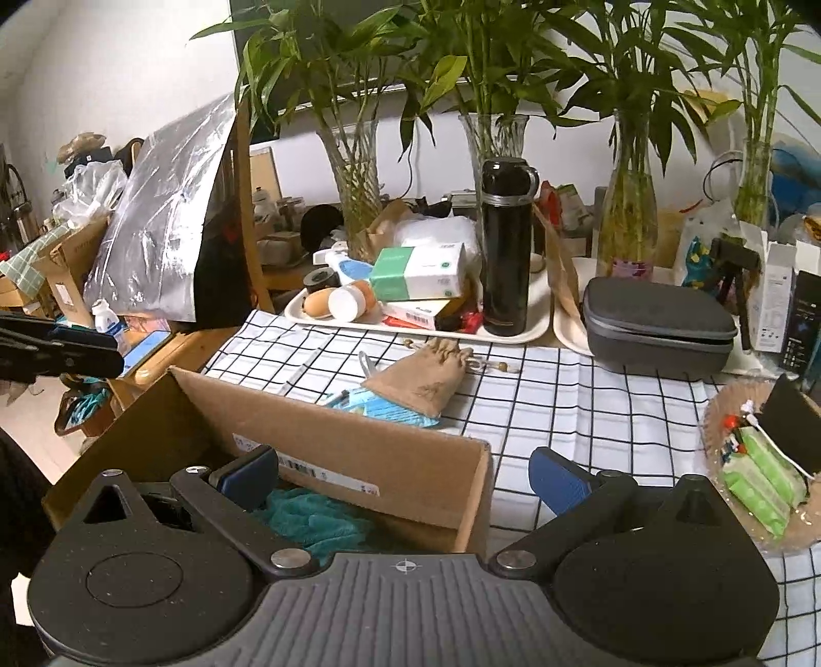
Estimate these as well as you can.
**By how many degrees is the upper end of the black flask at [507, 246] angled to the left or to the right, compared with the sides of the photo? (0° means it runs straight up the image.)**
to the right by 2 degrees

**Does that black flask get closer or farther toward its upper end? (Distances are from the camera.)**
closer

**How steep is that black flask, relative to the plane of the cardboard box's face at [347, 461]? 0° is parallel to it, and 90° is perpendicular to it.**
9 degrees

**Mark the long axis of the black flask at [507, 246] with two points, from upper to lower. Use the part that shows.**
[509, 157] and [502, 336]

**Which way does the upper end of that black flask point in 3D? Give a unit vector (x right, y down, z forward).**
[-0.08, -0.81, -0.58]

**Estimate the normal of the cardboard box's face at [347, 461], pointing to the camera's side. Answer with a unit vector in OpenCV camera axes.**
[-0.38, 0.43, -0.82]

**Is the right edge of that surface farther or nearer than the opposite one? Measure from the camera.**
nearer

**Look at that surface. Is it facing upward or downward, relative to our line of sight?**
downward

